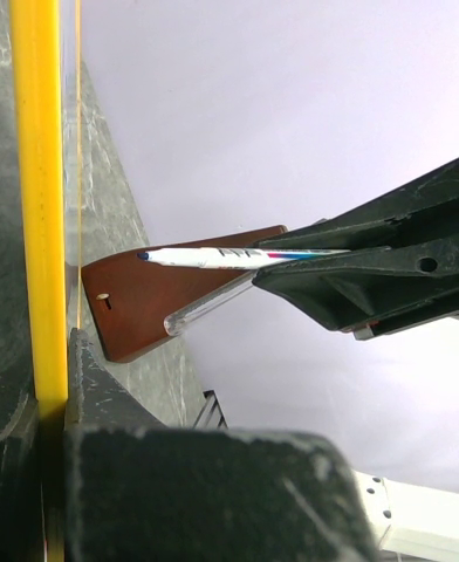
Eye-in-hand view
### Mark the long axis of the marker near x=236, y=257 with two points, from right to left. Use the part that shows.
x=348, y=255 and x=137, y=259

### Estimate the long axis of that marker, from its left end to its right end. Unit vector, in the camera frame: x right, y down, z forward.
(0.82, -0.03, 0.57)

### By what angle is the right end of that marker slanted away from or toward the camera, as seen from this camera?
38 degrees away

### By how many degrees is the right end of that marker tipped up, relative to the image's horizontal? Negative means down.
1

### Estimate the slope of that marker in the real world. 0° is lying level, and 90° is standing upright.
43 degrees

